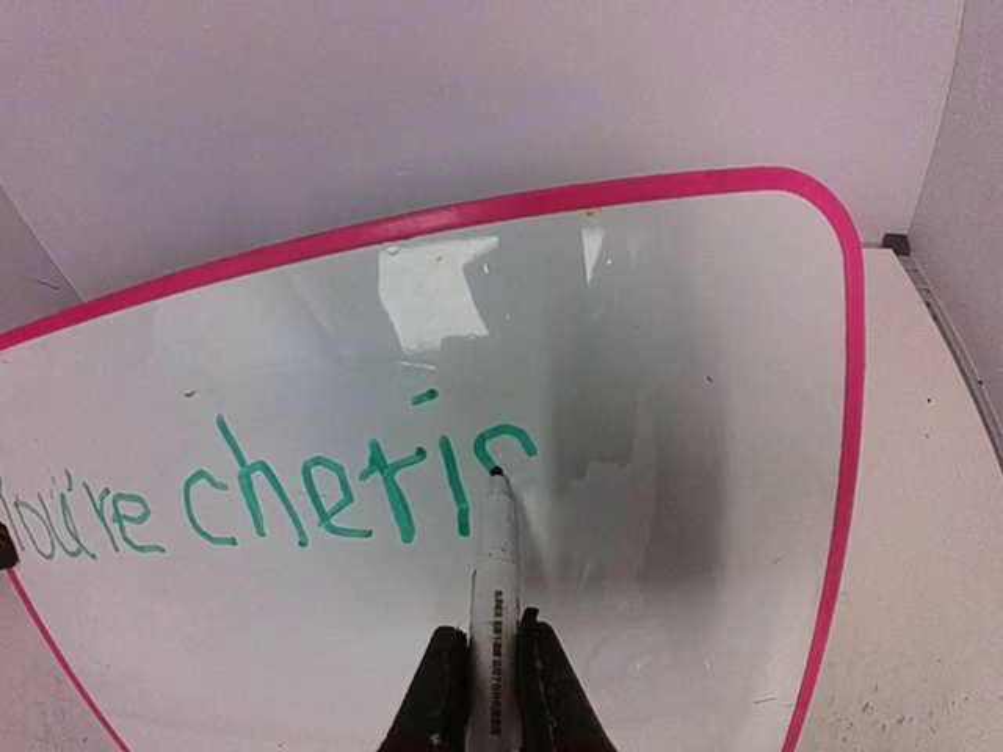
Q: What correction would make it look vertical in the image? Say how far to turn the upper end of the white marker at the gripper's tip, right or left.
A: turn it 3° left
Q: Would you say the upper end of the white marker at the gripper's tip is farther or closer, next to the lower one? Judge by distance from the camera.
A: farther
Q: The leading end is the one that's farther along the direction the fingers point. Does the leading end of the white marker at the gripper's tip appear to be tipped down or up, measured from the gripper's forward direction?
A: down
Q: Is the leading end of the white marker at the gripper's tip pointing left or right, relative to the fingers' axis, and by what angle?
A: 2° right
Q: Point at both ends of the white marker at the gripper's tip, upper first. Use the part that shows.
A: <502, 467> and <488, 751>
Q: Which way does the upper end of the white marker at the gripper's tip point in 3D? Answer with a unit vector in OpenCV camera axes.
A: x=0.02, y=-0.31, z=0.95
